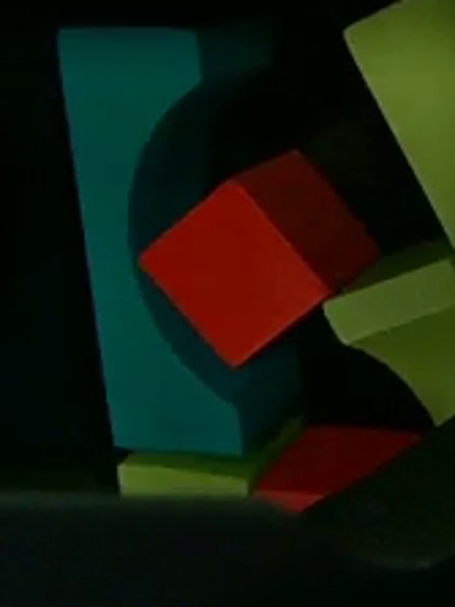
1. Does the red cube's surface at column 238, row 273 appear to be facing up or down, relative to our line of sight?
down
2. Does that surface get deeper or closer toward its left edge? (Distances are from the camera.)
deeper
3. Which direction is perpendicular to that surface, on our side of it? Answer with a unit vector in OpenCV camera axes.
x=-0.37, y=0.40, z=-0.84
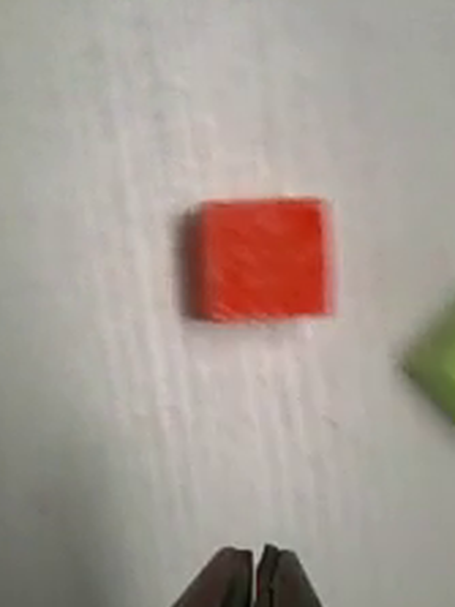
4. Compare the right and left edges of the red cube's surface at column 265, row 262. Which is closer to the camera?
the left edge
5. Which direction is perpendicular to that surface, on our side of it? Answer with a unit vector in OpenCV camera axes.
x=0.15, y=-0.03, z=-0.99
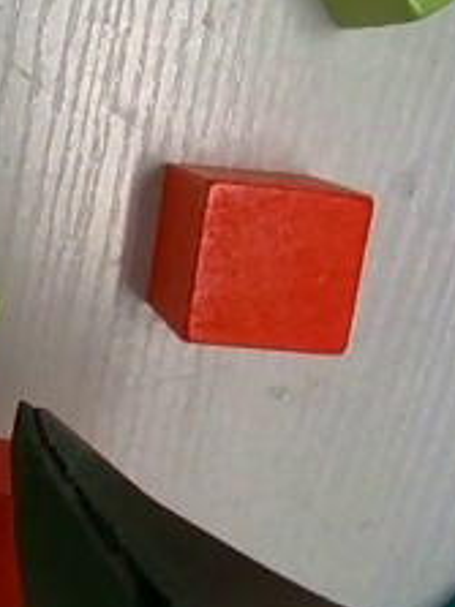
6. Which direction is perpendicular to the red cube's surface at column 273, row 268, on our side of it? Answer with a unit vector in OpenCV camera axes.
x=0.28, y=0.21, z=-0.94
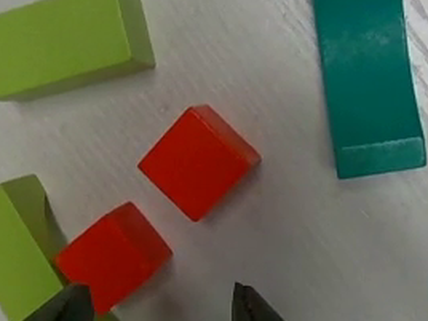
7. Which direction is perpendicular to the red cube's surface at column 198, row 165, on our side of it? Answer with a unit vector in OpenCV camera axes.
x=-0.17, y=0.09, z=-0.98
